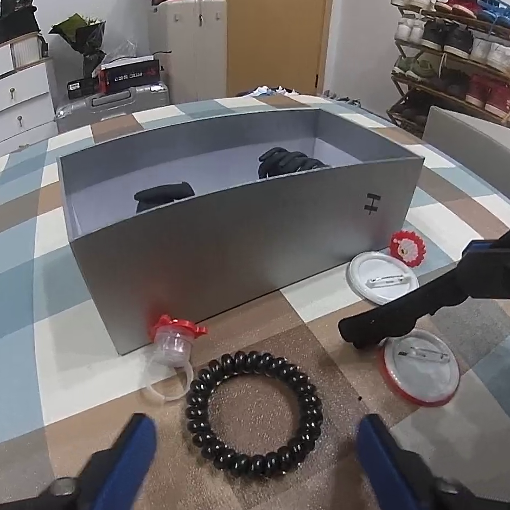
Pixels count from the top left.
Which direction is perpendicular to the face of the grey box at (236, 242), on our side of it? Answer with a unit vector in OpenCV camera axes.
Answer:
x=0.50, y=0.55, z=-0.67
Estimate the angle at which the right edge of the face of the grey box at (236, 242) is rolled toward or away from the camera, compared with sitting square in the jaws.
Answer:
away by 30°
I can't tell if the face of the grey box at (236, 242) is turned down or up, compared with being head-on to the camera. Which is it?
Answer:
down
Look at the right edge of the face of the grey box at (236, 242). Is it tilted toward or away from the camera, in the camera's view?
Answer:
away
